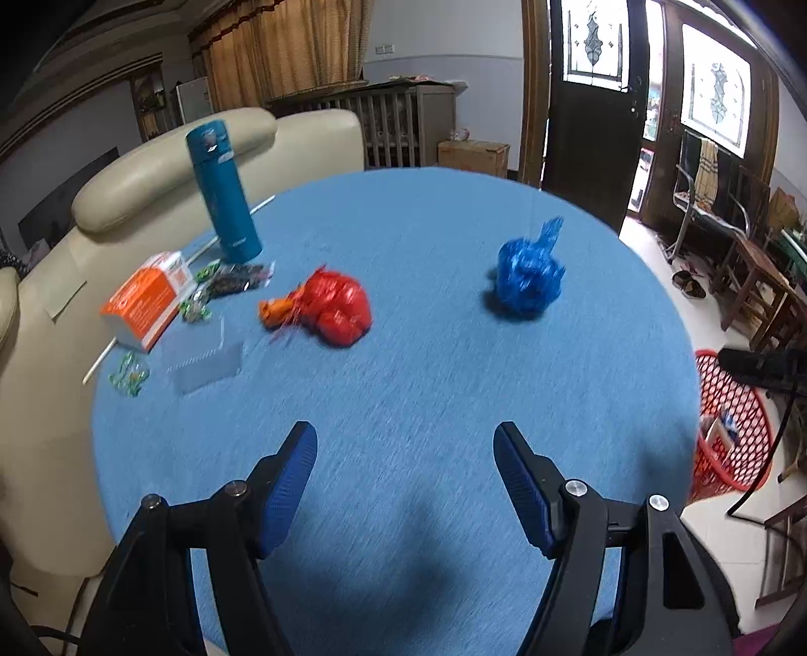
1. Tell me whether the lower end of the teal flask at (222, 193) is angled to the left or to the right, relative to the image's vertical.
to the right
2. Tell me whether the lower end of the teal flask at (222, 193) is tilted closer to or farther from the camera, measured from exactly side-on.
farther from the camera
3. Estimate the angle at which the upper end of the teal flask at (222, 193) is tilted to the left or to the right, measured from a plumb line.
to the right by 1°
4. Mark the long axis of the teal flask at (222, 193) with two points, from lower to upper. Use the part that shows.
(246, 263) and (203, 124)
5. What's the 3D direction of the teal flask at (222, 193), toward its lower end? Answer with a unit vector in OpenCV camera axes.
(0.05, 0.71, 0.70)
